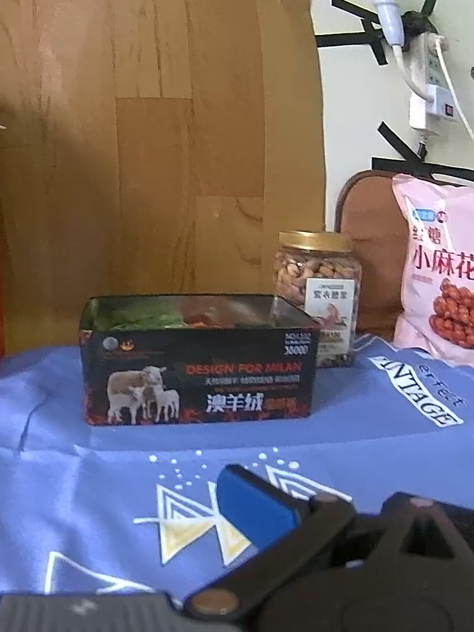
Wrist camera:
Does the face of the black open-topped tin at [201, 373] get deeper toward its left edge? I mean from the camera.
no
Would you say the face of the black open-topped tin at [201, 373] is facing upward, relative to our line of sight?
no
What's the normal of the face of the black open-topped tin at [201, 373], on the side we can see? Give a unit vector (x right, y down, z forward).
[0.25, 0.24, -0.94]
